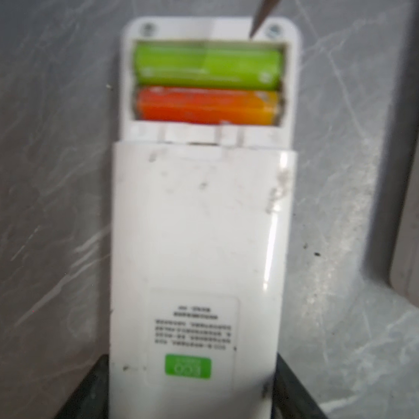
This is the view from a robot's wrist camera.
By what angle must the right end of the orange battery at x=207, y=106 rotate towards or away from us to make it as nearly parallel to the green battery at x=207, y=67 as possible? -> 0 deg
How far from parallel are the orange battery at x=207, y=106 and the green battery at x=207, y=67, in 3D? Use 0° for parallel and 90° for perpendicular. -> 1 deg
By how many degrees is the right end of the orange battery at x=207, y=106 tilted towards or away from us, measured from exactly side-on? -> towards by 3 deg
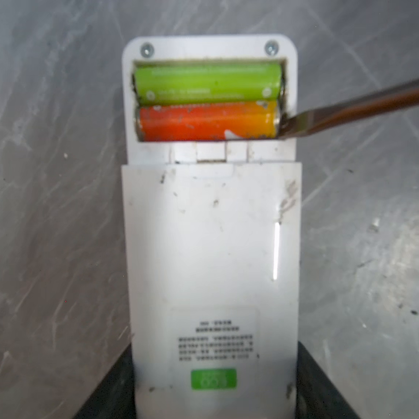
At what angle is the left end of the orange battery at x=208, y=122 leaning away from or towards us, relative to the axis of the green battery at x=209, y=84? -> away by 2 deg
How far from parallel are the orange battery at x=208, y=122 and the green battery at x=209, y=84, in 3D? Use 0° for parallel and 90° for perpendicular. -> 3 deg
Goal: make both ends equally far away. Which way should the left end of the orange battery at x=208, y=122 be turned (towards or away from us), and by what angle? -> turn it towards us by 3 deg
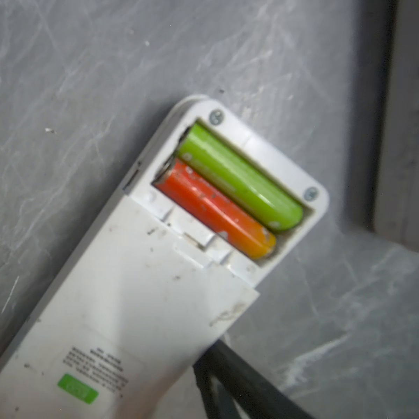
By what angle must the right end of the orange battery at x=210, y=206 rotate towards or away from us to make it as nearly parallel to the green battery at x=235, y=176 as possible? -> 0 deg
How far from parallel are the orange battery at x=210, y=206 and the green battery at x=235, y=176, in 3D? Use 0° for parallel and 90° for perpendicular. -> 0 deg
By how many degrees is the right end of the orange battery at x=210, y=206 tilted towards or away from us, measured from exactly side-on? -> away by 30 deg
